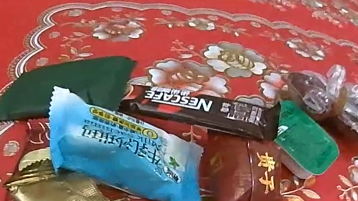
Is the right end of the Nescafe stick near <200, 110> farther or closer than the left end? closer
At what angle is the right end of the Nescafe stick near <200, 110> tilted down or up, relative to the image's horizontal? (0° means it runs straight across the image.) down by 11 degrees
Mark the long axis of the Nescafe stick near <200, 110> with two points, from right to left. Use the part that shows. <278, 128> and <120, 97>
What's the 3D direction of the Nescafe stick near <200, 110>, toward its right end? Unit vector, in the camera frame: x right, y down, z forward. x=0.94, y=0.16, z=-0.29
